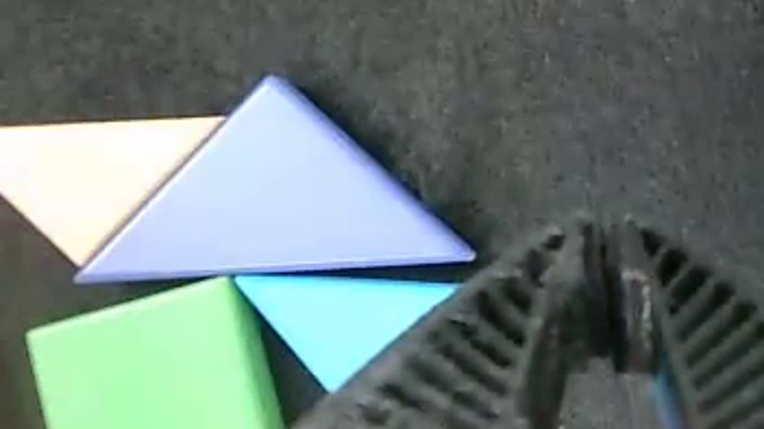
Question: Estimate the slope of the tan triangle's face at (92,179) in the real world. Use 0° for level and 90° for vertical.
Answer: 1 deg

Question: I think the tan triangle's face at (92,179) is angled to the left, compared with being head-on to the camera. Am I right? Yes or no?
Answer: Yes

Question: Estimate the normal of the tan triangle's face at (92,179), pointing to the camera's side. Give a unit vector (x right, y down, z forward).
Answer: [-0.30, 0.01, -0.96]

